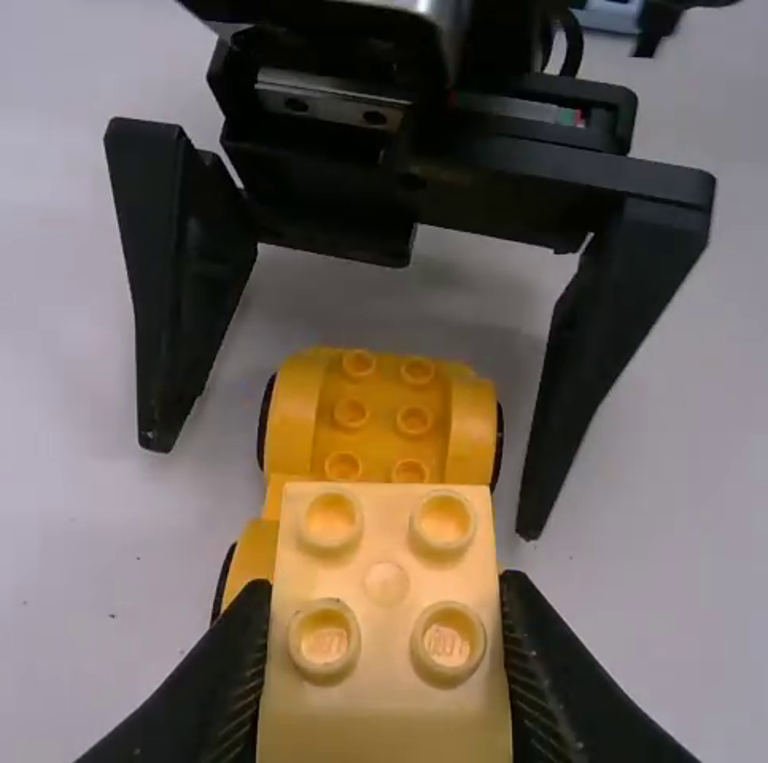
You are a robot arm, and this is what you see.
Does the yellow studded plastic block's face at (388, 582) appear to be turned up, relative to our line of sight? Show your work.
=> Normal (right, down, forward): [0.04, -0.57, -0.82]
Result: yes
